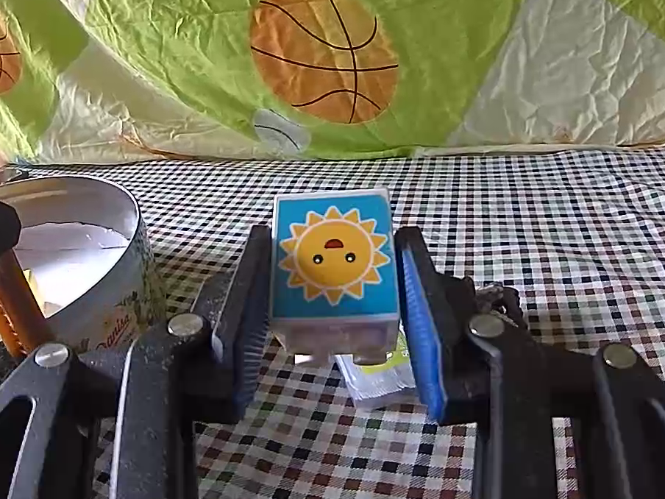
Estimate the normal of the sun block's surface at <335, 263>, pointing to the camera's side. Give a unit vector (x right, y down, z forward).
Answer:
(-0.09, -0.42, -0.90)
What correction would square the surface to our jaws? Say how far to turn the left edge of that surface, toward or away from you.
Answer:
Turn it toward me by 6°.
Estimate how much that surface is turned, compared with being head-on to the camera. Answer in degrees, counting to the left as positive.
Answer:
5
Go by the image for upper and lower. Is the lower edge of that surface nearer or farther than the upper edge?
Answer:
Nearer.
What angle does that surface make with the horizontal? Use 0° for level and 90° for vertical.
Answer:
33°.
